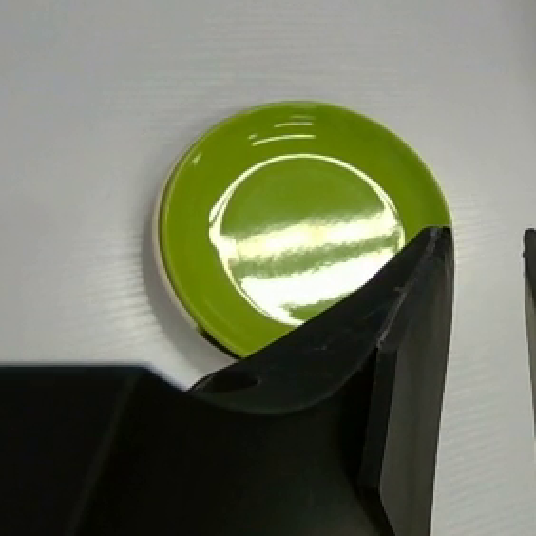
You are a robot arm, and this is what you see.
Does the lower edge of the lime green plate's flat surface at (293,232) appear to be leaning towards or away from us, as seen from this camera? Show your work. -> Normal (right, down, forward): (0.25, -0.29, -0.92)
Result: towards us
